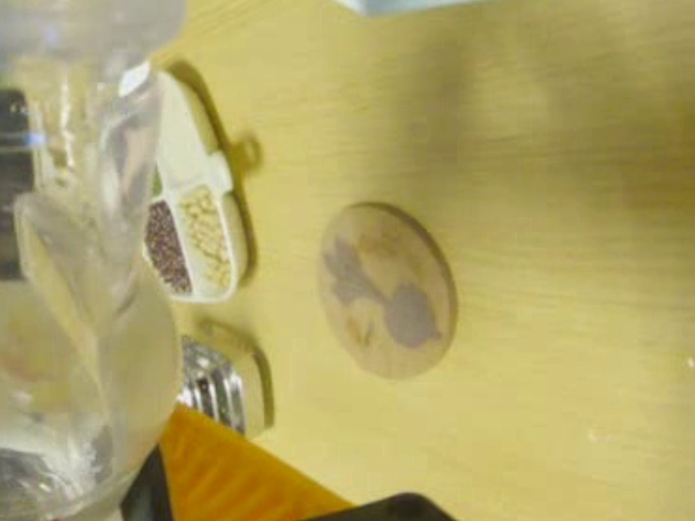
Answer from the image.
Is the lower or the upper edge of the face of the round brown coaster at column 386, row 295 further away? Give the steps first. Normal (right, down, forward): x=-0.74, y=0.34, z=-0.58
Result: lower
